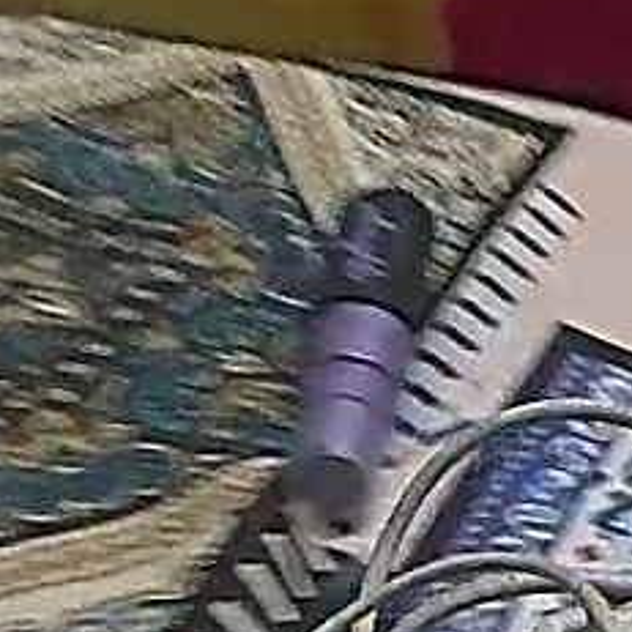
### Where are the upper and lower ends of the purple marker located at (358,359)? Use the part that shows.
(399,189) and (319,530)

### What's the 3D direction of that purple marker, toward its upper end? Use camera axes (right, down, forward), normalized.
[0.19, -0.75, 0.64]

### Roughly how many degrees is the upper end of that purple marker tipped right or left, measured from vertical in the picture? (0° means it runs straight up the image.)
Right by 13 degrees

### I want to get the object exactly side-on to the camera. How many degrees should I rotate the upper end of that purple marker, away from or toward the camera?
Turn it toward the camera by 39 degrees

